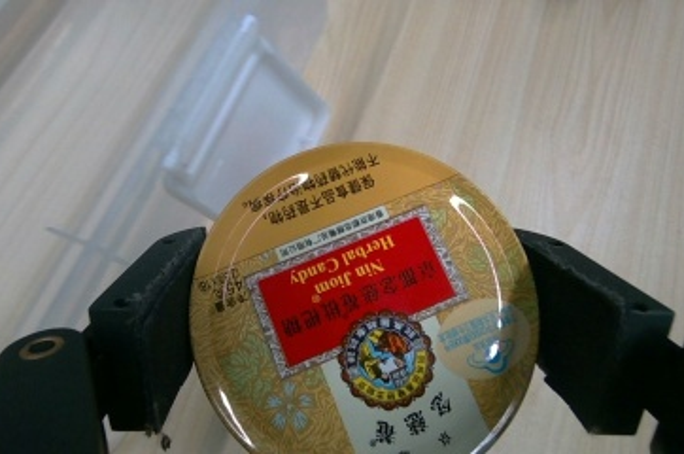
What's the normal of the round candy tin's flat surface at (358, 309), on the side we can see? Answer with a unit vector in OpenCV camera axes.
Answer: x=0.07, y=-0.19, z=-0.98
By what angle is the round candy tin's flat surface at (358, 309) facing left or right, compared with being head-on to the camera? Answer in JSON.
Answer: {"direction": "right", "degrees": 6}
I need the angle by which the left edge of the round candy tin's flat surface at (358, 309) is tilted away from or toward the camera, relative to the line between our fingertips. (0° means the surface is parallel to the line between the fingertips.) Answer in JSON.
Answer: {"direction": "toward", "degrees": 1}
